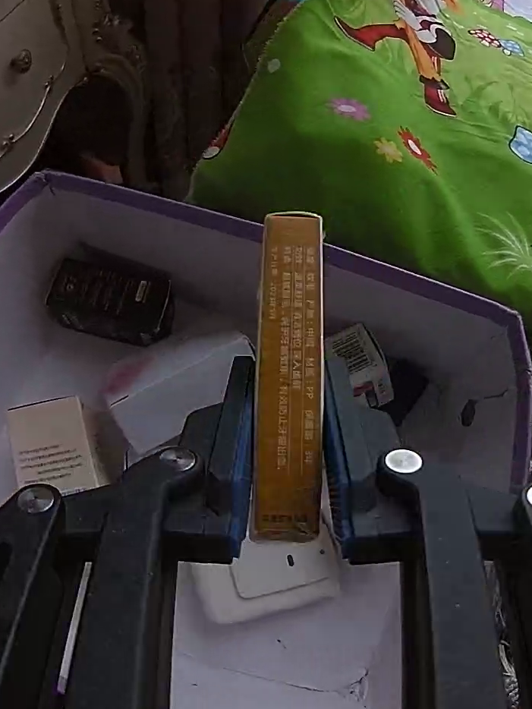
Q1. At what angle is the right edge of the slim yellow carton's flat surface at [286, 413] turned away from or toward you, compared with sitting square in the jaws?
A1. 2° toward

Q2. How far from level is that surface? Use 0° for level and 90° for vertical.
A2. 13°

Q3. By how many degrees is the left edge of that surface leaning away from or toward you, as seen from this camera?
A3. 1° away

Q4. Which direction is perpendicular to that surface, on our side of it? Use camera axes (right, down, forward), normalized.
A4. [-0.05, -0.20, -0.98]

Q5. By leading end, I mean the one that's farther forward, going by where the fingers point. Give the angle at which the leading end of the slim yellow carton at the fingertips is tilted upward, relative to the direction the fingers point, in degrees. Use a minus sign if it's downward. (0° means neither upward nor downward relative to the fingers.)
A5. 50

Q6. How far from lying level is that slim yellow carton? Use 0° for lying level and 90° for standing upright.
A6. 10°

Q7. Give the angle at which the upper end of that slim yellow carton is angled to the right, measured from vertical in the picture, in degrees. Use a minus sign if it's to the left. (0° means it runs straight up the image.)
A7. 2

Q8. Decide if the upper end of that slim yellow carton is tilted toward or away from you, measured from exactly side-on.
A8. Away

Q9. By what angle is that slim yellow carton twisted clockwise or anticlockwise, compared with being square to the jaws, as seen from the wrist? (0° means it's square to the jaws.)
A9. 2° clockwise

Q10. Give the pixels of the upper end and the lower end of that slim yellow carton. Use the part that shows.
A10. [292, 211] and [283, 542]

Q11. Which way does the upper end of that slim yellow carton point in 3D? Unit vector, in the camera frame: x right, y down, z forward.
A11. [0.04, -0.98, 0.20]

